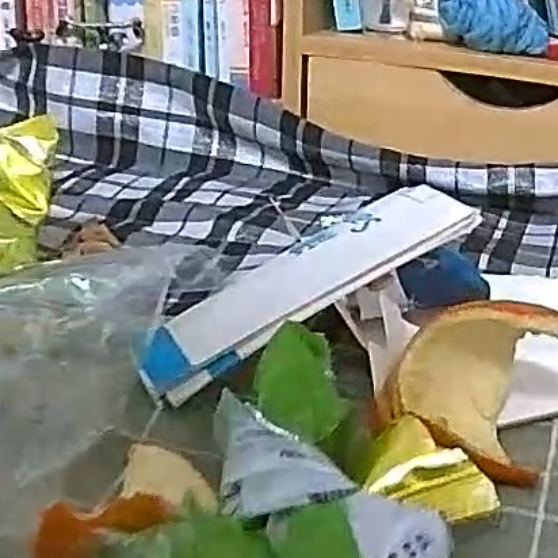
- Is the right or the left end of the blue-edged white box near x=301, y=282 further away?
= the right end
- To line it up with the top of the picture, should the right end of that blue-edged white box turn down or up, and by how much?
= turn it 30° down
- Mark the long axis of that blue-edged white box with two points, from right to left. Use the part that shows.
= x=463, y=189 and x=140, y=378
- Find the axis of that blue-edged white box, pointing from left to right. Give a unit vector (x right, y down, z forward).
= x=0.85, y=-0.50, z=0.18
